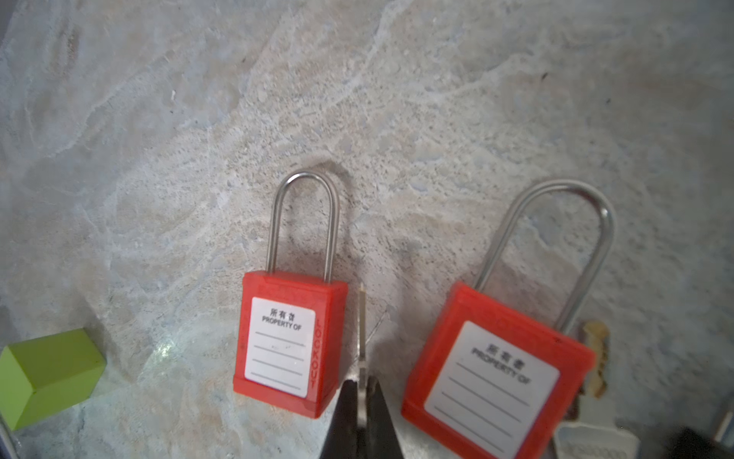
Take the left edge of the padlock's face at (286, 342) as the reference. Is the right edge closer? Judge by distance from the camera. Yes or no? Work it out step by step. Normal (right, down, forward): [-0.24, -0.04, -0.97]
Result: Yes.
